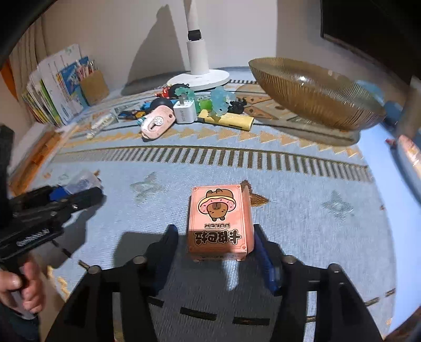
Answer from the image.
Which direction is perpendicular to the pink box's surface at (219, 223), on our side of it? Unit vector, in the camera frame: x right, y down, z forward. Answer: x=-0.08, y=-0.63, z=-0.77
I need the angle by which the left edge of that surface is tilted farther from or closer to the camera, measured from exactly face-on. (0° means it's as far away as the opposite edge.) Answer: 2° farther.
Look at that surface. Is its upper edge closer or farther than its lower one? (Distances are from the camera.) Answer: Farther.
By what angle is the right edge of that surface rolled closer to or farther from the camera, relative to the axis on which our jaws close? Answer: 4° closer.
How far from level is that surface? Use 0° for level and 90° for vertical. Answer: 2°.
